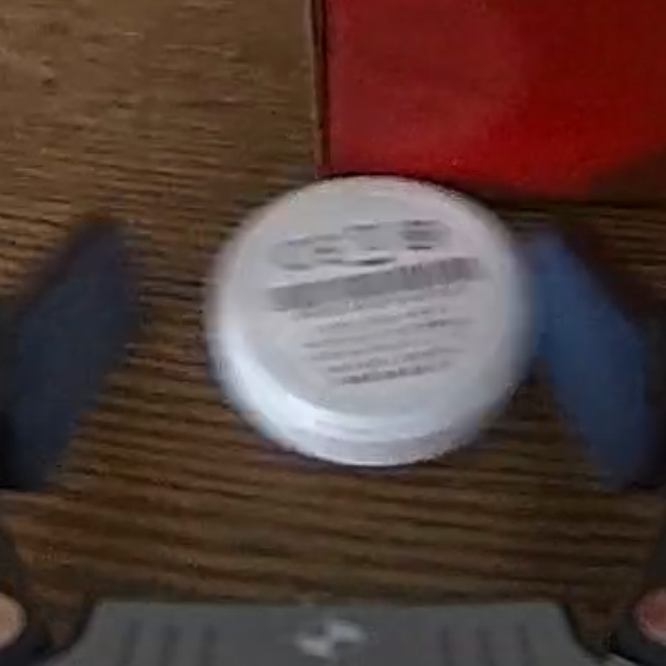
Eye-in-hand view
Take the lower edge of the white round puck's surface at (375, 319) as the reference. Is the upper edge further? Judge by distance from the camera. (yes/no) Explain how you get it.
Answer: Normal (right, down, forward): x=0.01, y=-0.46, z=-0.89
Result: Yes
